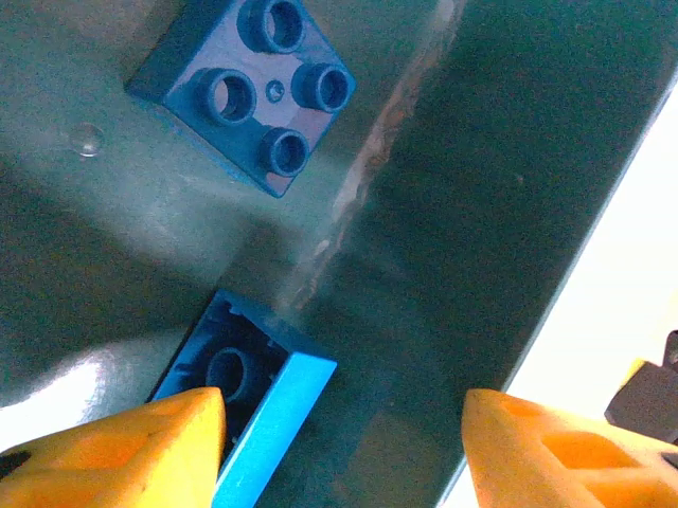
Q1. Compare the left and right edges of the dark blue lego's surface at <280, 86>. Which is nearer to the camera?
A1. the left edge

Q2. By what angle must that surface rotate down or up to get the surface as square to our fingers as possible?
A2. turn it down by 2 degrees

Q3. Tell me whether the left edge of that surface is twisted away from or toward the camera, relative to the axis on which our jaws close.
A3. toward the camera

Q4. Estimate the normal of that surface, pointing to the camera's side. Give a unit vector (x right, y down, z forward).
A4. (0.65, 0.30, -0.69)

